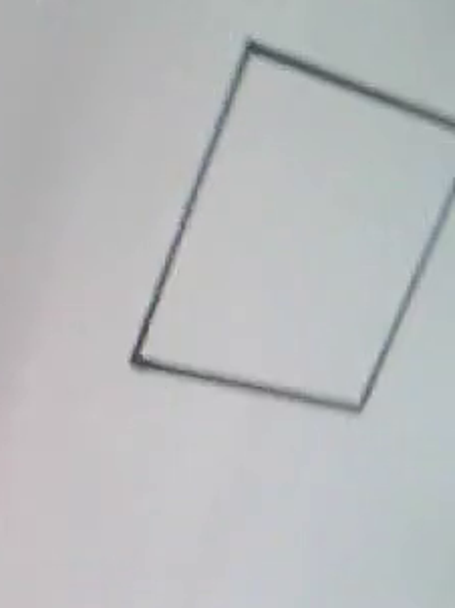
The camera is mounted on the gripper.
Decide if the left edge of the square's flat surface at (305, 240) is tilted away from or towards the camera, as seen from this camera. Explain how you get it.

Normal (right, down, forward): [0.67, 0.18, -0.72]
Result: Towards.

